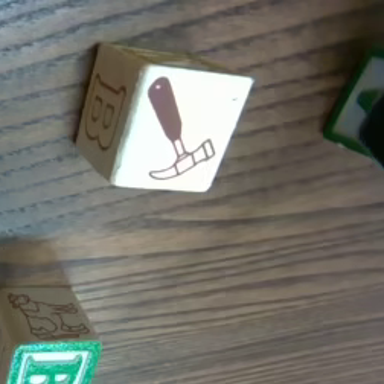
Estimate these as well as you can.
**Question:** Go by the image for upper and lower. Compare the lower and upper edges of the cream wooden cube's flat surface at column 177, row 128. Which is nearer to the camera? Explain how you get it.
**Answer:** Normal (right, down, forward): (0.50, 0.40, -0.77)
Result: Upper.

